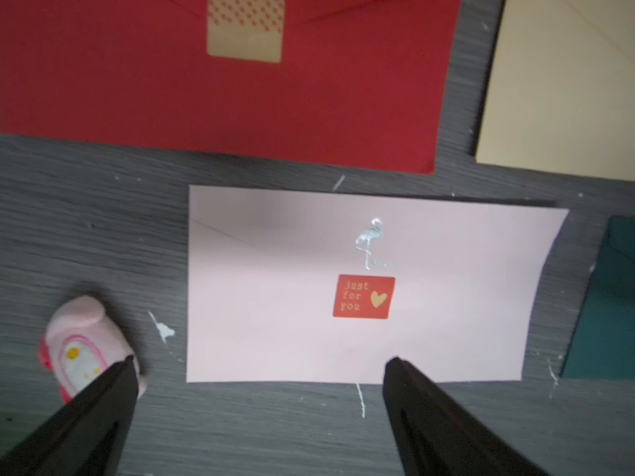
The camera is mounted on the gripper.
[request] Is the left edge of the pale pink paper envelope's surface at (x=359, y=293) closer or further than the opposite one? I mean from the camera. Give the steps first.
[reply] Normal (right, down, forward): (0.30, 0.23, -0.93)
Result: Closer
